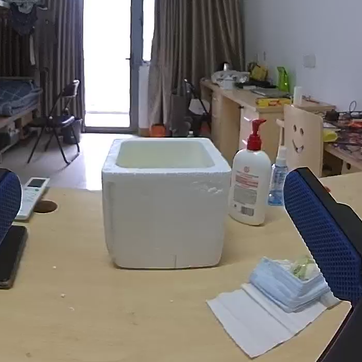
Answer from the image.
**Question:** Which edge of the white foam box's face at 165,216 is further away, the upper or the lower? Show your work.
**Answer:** Normal (right, down, forward): [0.11, 0.39, -0.92]
Result: The lower edge.

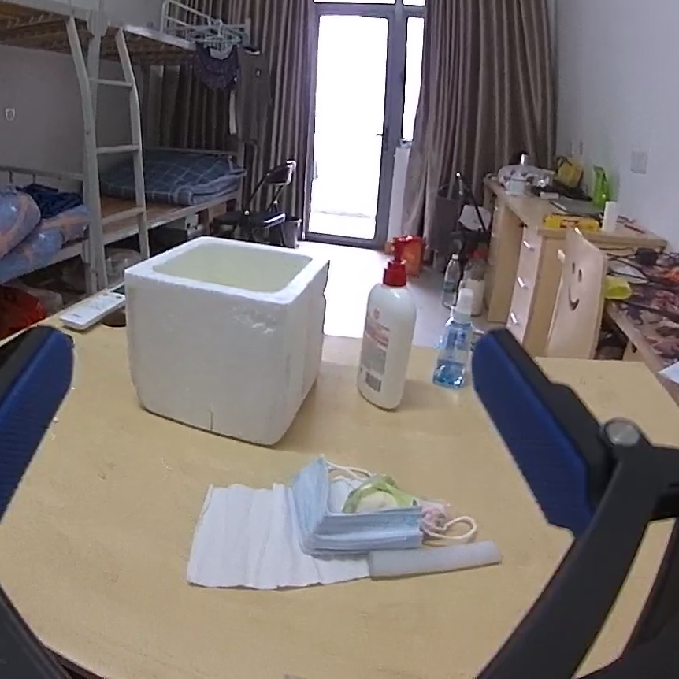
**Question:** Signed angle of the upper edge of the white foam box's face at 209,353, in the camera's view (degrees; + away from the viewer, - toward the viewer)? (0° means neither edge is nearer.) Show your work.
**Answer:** Normal (right, down, forward): [-0.19, 0.40, -0.89]
Result: -27

